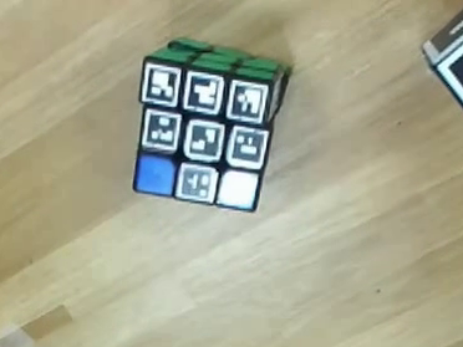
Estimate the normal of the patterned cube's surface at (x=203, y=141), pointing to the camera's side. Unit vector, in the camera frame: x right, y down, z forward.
x=-0.11, y=0.26, z=-0.96
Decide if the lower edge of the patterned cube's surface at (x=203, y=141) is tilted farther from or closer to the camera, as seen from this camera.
farther
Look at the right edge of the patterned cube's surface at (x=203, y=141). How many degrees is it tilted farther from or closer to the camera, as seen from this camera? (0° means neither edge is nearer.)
closer by 8°
